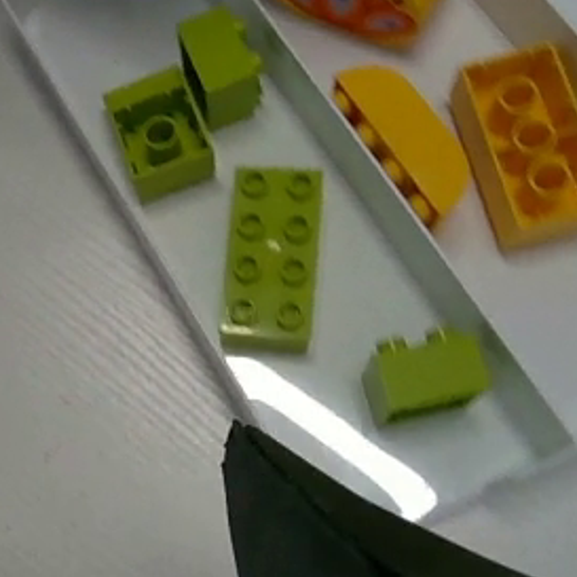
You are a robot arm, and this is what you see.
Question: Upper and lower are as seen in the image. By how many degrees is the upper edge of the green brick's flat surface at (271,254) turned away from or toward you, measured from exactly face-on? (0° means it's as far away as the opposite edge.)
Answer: 20° away

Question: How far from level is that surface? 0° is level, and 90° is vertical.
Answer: 1°

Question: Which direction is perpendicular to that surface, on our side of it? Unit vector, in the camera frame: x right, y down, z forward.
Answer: x=0.02, y=-0.31, z=-0.95

